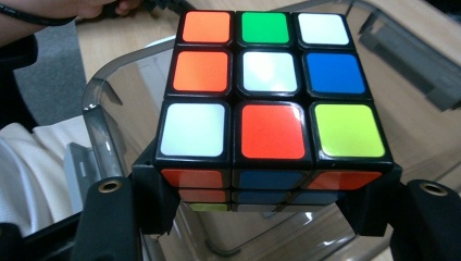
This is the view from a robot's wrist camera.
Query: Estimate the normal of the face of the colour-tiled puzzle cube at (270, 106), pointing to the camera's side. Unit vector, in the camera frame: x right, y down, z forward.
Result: [-0.01, -0.44, -0.90]
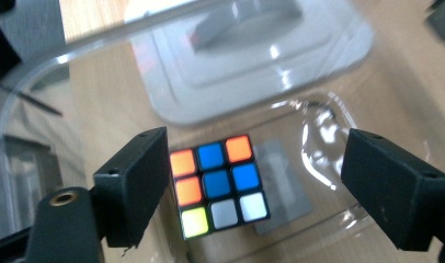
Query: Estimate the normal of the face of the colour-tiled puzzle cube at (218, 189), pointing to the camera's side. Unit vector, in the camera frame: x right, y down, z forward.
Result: [-0.04, -0.29, -0.96]
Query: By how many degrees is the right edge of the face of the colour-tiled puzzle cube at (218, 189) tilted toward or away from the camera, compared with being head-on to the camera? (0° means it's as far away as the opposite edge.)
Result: 3 degrees toward.
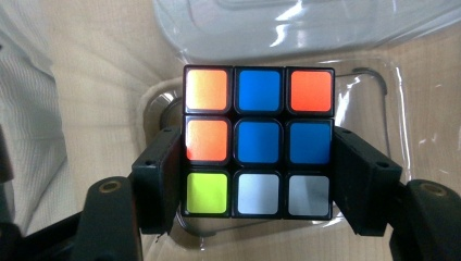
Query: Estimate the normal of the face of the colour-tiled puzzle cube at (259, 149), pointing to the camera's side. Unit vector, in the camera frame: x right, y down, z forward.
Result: [-0.01, -0.01, -1.00]
